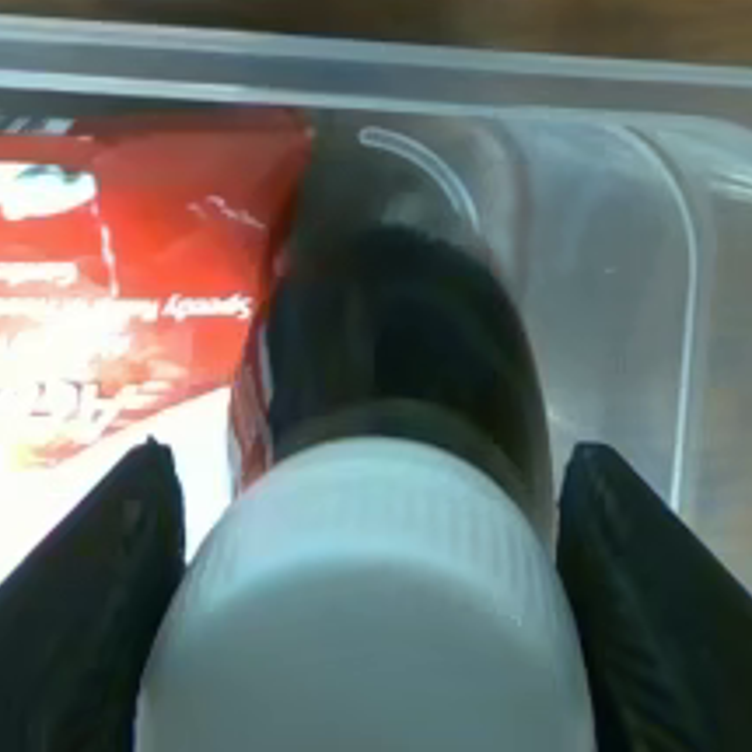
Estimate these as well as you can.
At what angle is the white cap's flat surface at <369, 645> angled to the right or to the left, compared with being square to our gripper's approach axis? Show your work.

Normal (right, down, forward): [0.00, 0.02, -1.00]
Fingers: [0.00, -0.61, 0.80]
Result: 0°

